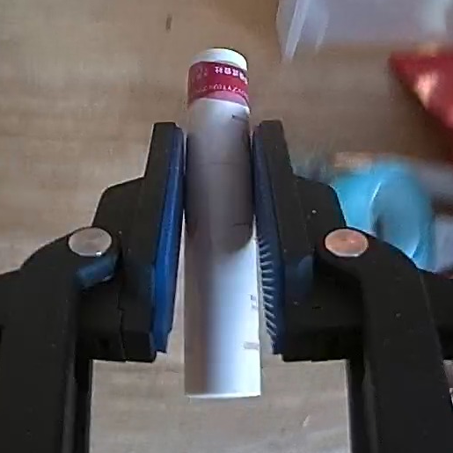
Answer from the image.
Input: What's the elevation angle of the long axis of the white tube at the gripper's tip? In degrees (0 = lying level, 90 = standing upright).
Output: 12 degrees
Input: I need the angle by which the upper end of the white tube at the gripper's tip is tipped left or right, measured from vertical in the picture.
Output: 1 degree left
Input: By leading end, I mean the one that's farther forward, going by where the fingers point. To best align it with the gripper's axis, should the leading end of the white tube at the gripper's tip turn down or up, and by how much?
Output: Turn it 37 degrees down
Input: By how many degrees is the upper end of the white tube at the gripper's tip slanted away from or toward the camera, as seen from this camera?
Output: 15 degrees away
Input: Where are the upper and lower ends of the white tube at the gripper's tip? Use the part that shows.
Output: (216, 49) and (225, 397)
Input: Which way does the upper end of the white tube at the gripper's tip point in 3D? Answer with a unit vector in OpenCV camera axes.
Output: x=-0.03, y=-0.97, z=0.23
